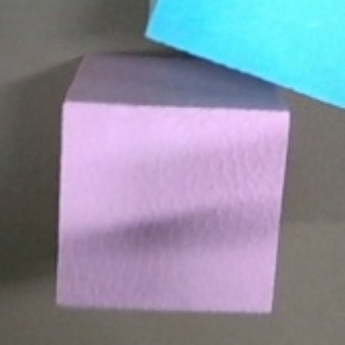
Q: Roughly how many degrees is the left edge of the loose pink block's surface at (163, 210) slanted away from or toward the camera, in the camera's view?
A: 0°
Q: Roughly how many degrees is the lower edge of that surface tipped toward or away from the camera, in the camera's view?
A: Away by 24°
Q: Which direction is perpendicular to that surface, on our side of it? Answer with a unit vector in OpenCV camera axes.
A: (0.01, 0.37, -0.93)
